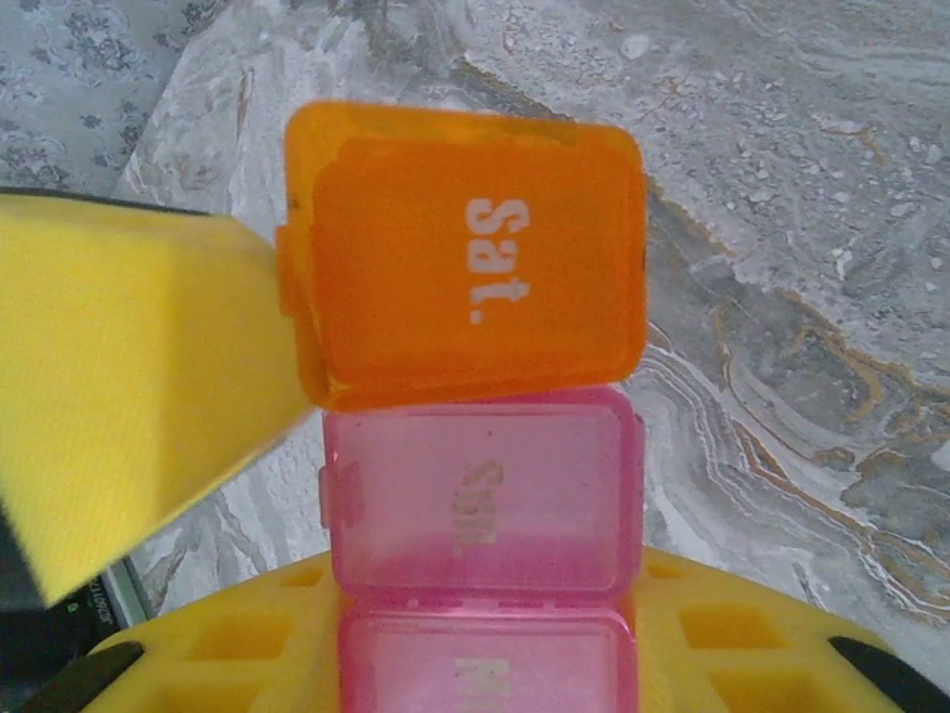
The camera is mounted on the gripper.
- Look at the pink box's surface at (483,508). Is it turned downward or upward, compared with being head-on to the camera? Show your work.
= Normal (right, down, forward): [-0.06, 0.13, -0.99]
Result: Down.
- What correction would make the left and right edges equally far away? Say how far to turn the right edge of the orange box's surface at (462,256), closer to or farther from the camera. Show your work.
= Normal (right, down, forward): [0.05, 0.09, -0.99]
Result: Turn it 2 deg closer to the camera.
